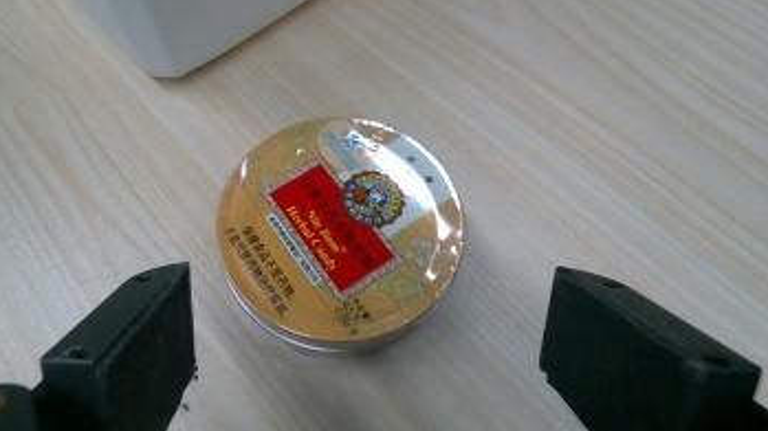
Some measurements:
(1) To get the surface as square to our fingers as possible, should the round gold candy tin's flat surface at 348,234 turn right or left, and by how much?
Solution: turn it right by 1°
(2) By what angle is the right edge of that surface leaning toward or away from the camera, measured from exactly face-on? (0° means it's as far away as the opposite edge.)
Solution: away by 3°
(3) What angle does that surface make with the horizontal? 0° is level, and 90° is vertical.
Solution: 1°
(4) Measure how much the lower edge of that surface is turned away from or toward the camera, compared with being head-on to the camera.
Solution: toward by 24°
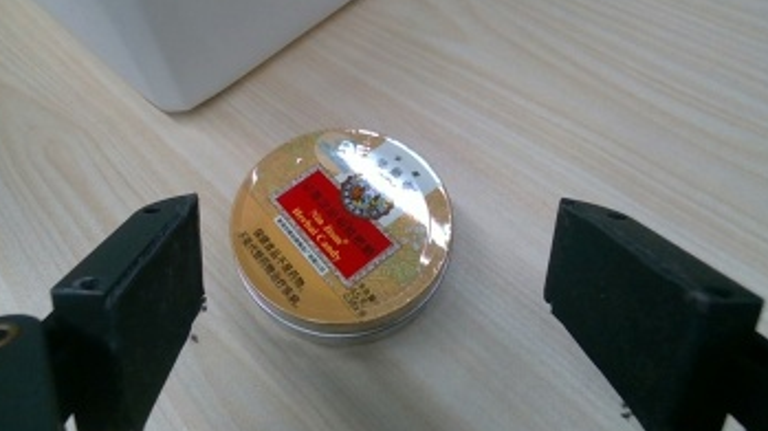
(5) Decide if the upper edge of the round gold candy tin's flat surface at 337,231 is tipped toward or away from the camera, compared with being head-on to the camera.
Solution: away
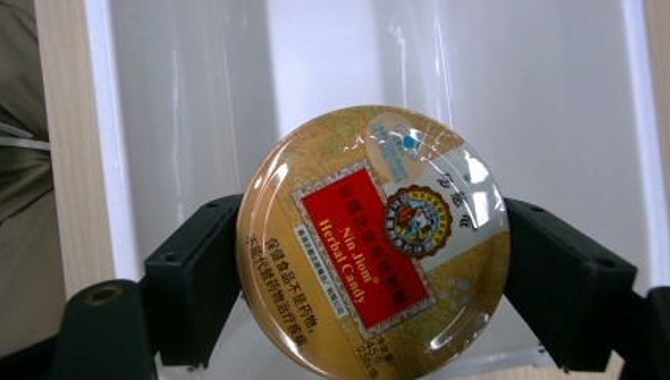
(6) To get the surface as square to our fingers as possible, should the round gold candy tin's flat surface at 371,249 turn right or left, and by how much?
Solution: turn it left by 2°
